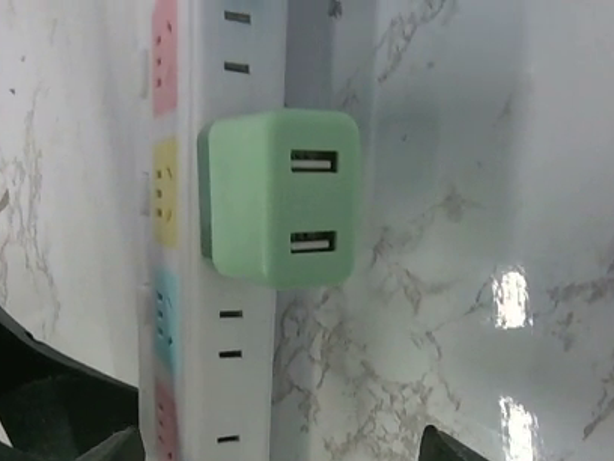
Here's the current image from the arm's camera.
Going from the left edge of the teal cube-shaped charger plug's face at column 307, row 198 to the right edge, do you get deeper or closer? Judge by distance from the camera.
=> deeper
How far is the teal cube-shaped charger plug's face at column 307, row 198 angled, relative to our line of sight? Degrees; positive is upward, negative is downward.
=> 0
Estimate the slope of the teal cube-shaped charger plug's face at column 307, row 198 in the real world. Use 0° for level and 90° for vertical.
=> 64°
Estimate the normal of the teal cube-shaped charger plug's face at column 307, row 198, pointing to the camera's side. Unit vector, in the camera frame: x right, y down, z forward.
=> (0.38, 0.05, -0.92)
